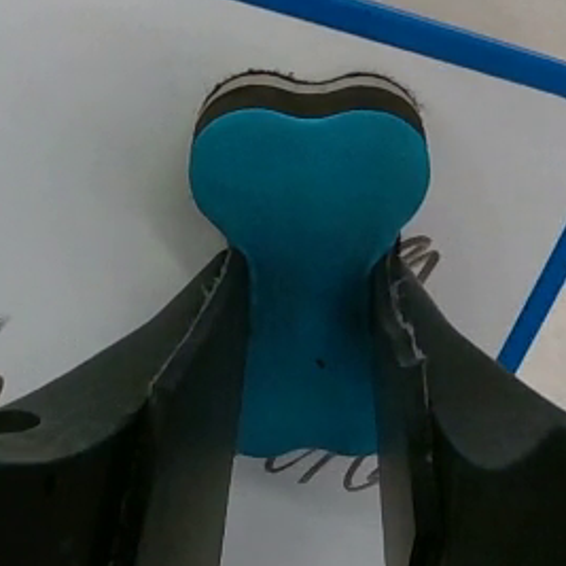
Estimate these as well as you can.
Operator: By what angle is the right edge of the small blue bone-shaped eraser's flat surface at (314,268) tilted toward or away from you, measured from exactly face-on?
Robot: 0 degrees
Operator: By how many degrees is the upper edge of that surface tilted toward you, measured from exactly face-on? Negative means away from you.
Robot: 30
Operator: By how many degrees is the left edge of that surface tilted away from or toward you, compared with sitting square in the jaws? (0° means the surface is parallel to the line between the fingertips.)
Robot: toward me by 2 degrees
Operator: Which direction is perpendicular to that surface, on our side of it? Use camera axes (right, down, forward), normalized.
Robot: (-0.03, 0.52, -0.85)
